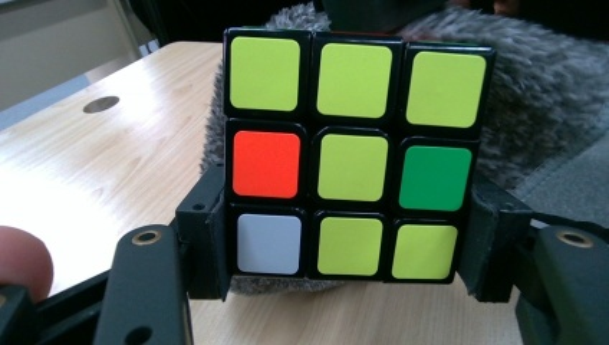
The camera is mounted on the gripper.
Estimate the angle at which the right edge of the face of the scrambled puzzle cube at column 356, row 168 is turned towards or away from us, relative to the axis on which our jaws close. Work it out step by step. Normal (right, down, forward): [-0.01, 0.24, -0.97]
Line between the fingertips: [1.00, 0.01, 0.00]
Result: 1 degree towards
